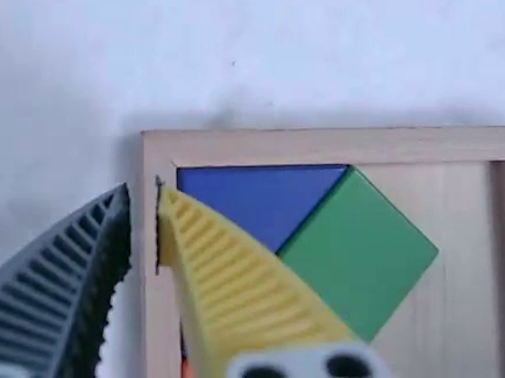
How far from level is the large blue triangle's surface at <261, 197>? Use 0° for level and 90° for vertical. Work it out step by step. Normal (right, down, forward): [0.30, 0.06, -0.95]
Up: [0.32, 0.08, -0.94]
Result: 2°
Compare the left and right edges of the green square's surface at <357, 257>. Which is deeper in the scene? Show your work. Normal (right, down, forward): [0.33, 0.08, -0.94]
Result: The right edge
